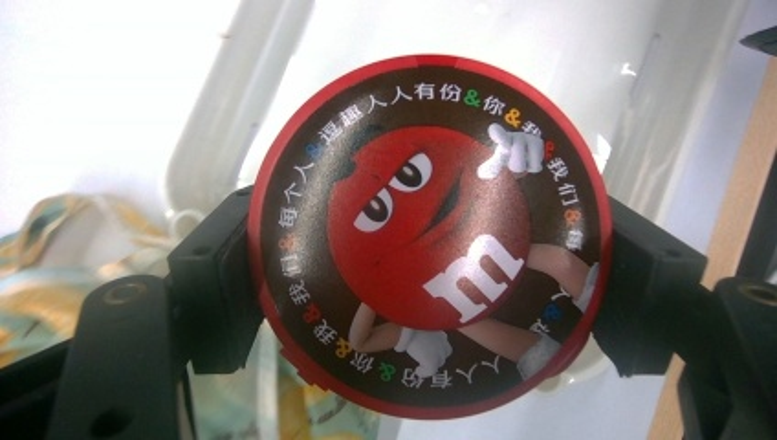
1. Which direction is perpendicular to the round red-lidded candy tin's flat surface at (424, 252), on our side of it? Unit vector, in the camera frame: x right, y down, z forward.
x=-0.01, y=0.07, z=-1.00
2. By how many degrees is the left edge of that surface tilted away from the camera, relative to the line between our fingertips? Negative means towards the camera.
1
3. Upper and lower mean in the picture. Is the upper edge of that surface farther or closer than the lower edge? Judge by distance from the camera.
Closer.
